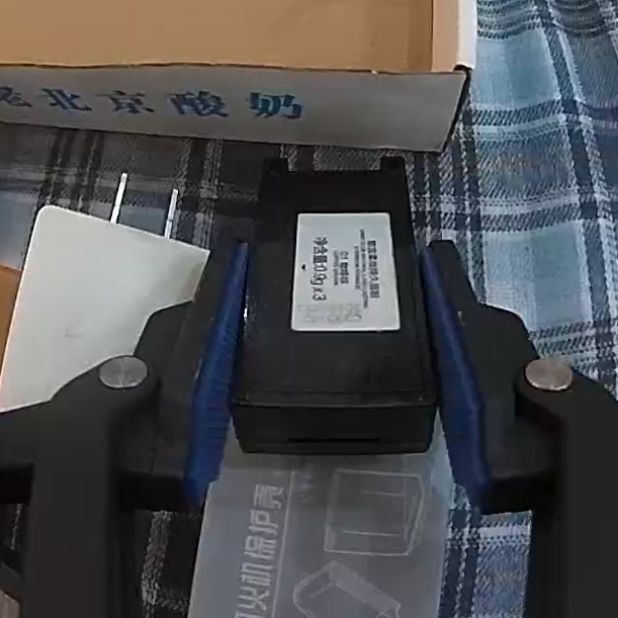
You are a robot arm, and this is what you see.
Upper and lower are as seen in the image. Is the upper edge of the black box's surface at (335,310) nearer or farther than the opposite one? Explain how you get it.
Normal (right, down, forward): [-0.02, -0.62, -0.78]
Result: farther
